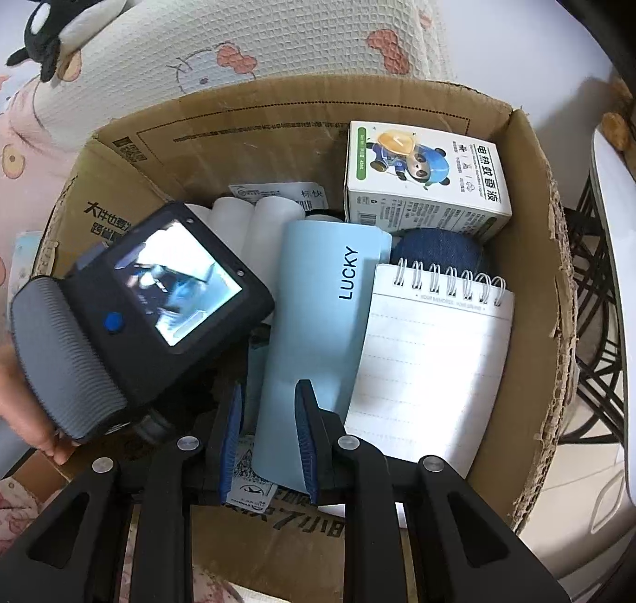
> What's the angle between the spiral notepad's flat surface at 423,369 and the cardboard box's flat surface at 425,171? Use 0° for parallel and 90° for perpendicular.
9°
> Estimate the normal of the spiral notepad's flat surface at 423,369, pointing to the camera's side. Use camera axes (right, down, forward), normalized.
(-0.18, -0.02, -0.98)
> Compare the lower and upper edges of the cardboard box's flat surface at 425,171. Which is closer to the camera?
lower
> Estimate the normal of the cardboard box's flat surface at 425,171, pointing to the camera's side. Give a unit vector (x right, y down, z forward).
(-0.13, -0.17, -0.98)
